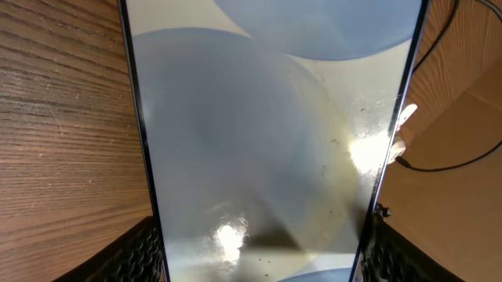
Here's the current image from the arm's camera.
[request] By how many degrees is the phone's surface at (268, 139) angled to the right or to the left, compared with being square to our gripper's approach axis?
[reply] 1° left
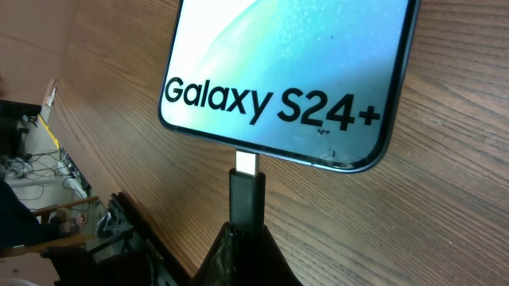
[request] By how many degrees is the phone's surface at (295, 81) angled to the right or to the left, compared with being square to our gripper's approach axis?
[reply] 25° left
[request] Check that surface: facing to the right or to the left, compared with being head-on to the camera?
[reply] Left
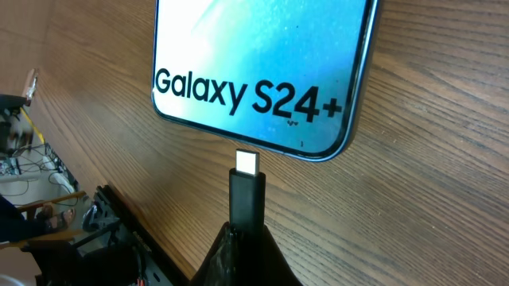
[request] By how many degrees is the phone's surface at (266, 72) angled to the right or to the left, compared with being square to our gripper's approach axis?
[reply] 34° left
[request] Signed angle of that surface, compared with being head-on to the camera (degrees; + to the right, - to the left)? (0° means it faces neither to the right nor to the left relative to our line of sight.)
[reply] -31
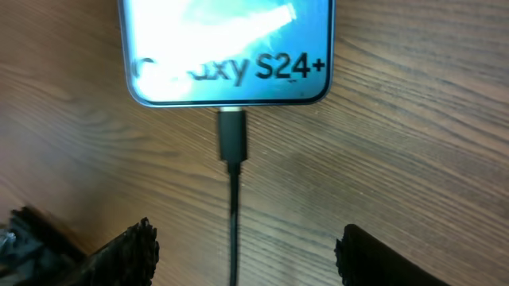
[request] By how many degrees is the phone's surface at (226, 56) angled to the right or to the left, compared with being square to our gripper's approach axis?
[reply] 2° left
